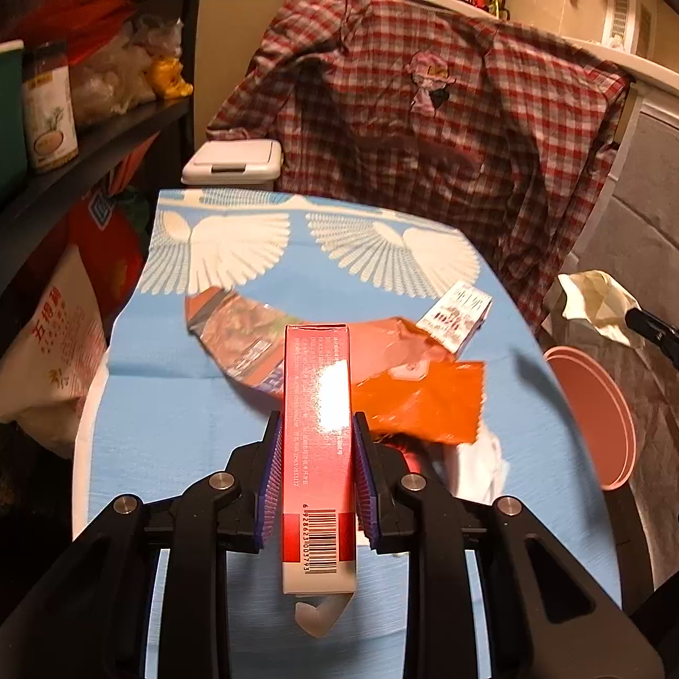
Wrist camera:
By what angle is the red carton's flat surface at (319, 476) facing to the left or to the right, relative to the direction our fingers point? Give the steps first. Normal (right, down, forward): x=0.08, y=-0.43, z=-0.90
Fingers: x=-0.07, y=-0.26, z=0.96
Result: 1° to the right.
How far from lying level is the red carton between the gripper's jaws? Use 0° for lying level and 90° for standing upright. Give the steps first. Ends: upper (317, 325); lower (317, 594)
Axis, lower to upper (right, down, forward): x=-0.03, y=-0.90, z=0.42
Up: x=0.17, y=-0.64, z=-0.75
Result: 15°.
